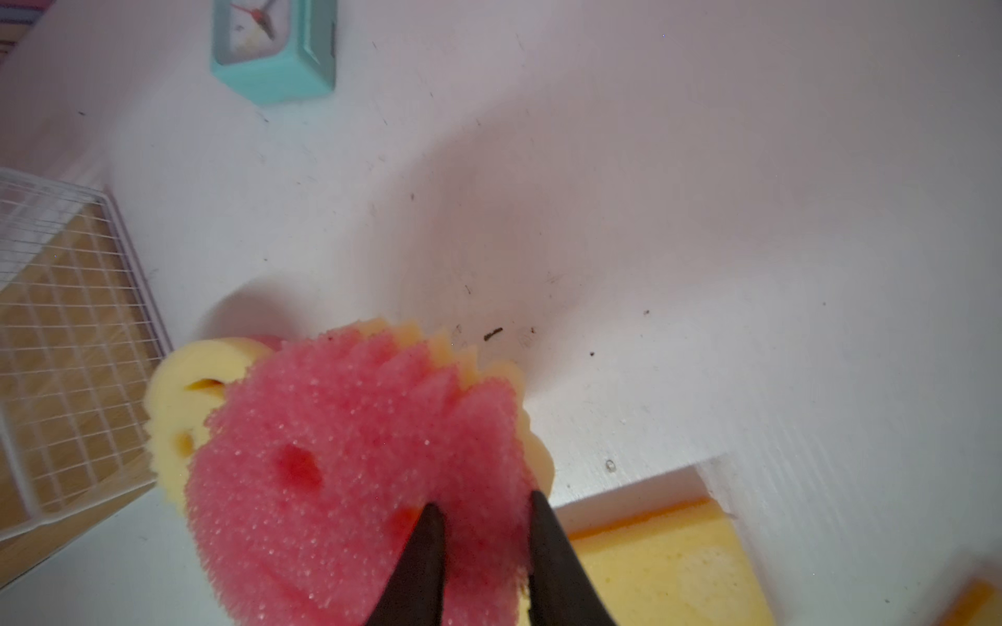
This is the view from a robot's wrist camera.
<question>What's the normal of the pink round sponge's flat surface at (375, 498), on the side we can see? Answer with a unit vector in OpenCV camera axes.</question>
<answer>(-0.24, 0.10, -0.97)</answer>
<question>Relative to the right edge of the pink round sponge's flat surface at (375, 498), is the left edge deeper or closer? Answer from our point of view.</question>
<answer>deeper</answer>
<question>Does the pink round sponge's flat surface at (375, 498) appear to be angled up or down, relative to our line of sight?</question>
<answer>down</answer>
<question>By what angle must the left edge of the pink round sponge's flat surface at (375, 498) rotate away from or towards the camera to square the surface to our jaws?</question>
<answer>turn it towards the camera by 18°</answer>
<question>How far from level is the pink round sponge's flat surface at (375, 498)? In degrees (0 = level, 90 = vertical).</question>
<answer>5°</answer>
